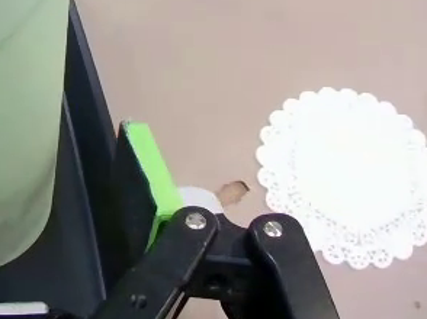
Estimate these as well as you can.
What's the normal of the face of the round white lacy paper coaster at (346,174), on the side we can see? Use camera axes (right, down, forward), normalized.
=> x=0.19, y=-0.59, z=-0.78
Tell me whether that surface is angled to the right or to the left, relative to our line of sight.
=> right
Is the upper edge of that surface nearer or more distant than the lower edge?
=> more distant
